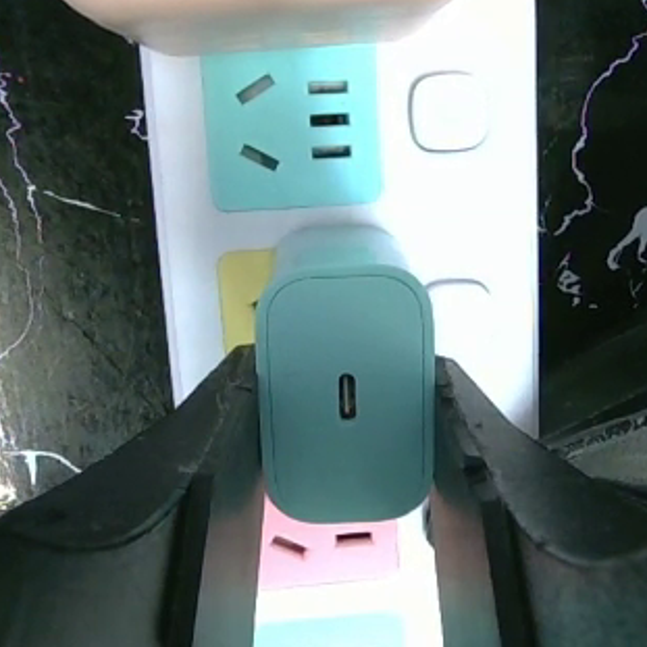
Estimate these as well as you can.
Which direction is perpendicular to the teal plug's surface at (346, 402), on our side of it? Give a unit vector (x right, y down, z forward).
[-0.05, 0.24, -0.97]
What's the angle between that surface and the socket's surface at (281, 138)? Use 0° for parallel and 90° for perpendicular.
4°
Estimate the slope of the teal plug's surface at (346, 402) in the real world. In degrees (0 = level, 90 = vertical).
13°
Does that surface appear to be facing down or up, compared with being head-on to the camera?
down
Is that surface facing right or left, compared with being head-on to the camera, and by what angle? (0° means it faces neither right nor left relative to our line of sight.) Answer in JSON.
{"direction": "left", "degrees": 2}
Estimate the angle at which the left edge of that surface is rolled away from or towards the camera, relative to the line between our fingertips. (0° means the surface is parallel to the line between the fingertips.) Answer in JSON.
{"direction": "away", "degrees": 1}
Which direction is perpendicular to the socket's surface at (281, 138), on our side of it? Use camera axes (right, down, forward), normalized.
[0.01, 0.24, -0.97]
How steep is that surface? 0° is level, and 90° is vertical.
9°
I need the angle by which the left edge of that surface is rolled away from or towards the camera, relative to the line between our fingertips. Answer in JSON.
{"direction": "towards", "degrees": 3}
